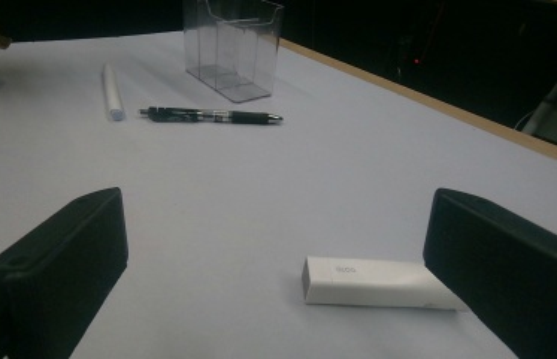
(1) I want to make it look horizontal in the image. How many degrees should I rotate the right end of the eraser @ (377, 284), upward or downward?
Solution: turn it 4° up
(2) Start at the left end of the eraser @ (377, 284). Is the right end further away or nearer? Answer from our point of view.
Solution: further away
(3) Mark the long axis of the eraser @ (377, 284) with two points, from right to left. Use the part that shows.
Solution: (466, 290) and (302, 279)
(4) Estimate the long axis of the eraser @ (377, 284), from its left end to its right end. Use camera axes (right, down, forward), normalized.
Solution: [0.99, 0.07, 0.11]
